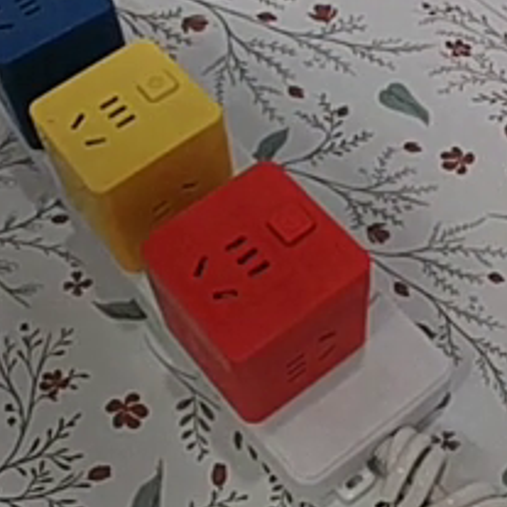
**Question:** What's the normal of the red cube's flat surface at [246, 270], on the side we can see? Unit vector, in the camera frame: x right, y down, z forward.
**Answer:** x=-0.08, y=-0.50, z=-0.86

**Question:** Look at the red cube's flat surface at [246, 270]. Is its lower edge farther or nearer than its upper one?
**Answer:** nearer

